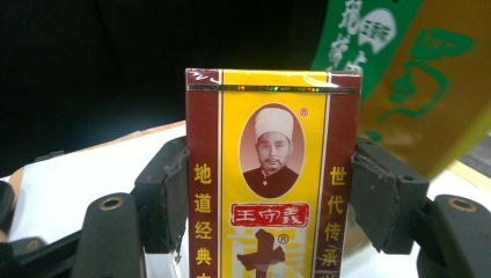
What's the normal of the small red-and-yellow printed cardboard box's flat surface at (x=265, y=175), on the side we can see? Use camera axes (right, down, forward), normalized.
[0.01, 0.17, -0.99]
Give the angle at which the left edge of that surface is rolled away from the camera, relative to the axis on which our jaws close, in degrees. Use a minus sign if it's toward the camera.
0
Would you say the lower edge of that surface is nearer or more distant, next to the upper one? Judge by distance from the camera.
more distant
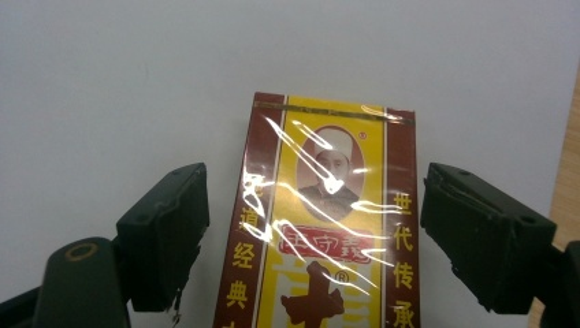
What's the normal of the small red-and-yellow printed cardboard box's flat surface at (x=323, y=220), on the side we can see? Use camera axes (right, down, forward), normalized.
[0.03, -0.32, -0.95]
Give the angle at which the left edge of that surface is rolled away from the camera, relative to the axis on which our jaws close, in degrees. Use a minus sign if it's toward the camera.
-1
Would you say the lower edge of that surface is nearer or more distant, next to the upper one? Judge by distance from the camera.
nearer
